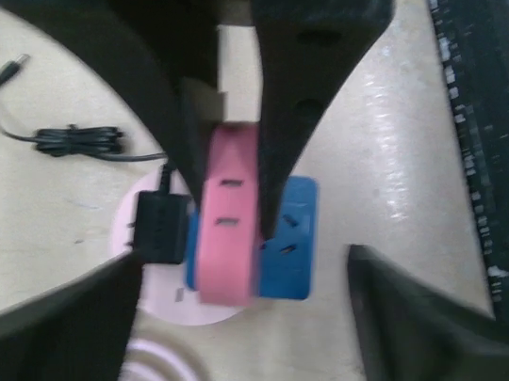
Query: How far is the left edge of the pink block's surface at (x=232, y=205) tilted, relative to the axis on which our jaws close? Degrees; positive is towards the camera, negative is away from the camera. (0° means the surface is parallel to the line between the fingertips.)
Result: -3
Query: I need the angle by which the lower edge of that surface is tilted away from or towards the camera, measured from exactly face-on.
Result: 8° towards.
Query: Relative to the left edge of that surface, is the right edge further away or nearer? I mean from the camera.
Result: Nearer.
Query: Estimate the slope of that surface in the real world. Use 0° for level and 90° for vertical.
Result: 3°.
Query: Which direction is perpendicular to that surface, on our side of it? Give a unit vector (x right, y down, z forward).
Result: x=-0.09, y=-0.18, z=-0.98
